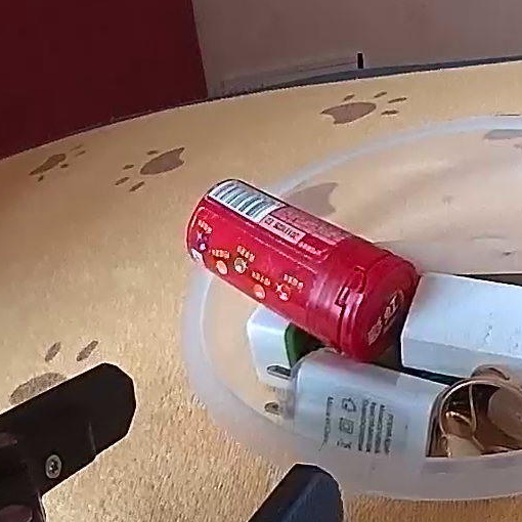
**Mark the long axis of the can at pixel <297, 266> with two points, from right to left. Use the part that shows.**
<400, 325> and <197, 205>

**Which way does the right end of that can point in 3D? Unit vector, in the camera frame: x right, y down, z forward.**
x=0.64, y=0.38, z=-0.66

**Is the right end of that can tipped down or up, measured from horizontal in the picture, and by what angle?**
30 degrees down

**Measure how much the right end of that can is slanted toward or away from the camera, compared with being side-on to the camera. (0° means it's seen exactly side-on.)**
40 degrees toward the camera

